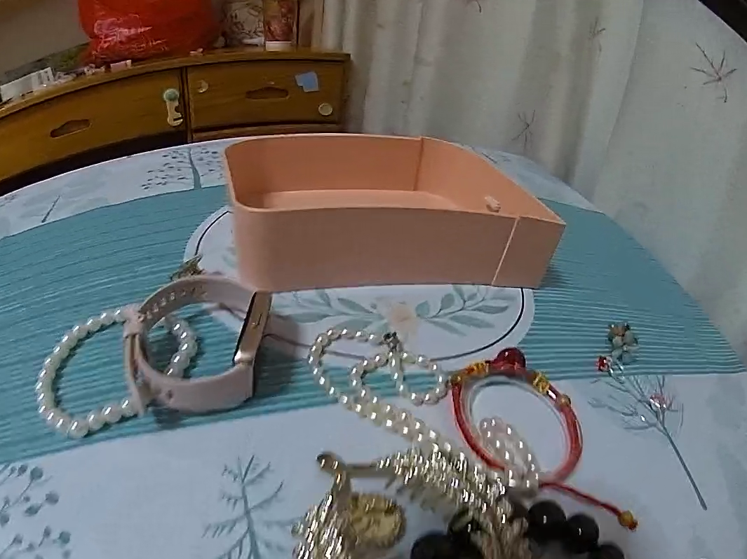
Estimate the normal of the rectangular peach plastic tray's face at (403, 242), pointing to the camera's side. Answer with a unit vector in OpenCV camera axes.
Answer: x=0.30, y=0.58, z=-0.76
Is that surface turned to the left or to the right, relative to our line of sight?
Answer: right
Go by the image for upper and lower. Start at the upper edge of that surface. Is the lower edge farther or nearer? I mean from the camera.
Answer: farther
